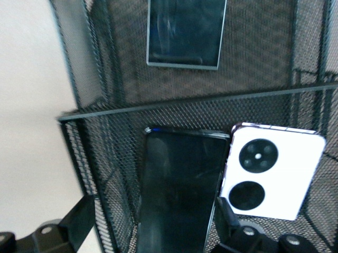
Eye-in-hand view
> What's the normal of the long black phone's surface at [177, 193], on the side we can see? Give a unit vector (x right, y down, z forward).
(-0.12, 0.35, -0.93)
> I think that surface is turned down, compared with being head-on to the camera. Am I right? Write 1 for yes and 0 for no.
1
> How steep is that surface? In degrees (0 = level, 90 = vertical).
5°
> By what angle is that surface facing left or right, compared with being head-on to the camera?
Left by 6°
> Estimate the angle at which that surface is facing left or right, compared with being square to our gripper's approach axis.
Left by 7°
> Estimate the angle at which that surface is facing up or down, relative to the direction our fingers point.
Down by 14°
